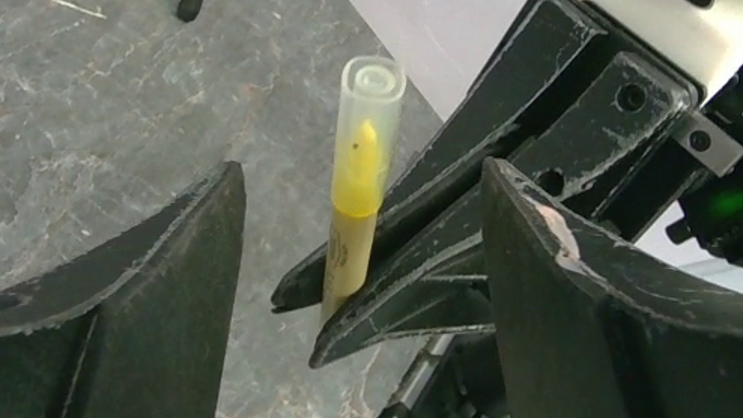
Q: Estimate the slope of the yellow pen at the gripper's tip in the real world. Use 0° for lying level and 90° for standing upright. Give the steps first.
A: Ends: upper (377, 57); lower (338, 325)
Axis, lower to upper (right, down, forward): x=0.11, y=-0.61, z=-0.79
Up: x=0.66, y=-0.44, z=-0.61
Result: 55 degrees.
